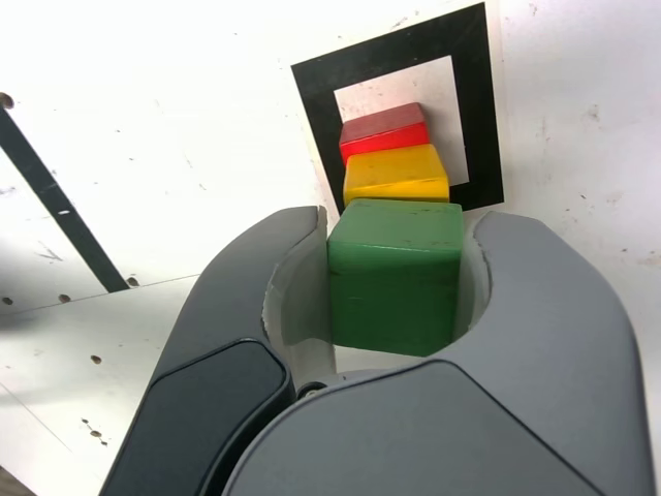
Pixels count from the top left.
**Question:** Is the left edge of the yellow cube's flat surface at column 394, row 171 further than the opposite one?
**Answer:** Yes.

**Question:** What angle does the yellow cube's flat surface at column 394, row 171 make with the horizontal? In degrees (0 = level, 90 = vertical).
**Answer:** 87°.

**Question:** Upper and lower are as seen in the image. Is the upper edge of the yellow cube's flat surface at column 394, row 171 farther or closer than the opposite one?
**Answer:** Farther.

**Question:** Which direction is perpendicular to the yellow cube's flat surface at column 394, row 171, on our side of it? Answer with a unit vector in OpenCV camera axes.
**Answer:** [-0.20, -0.81, -0.55]

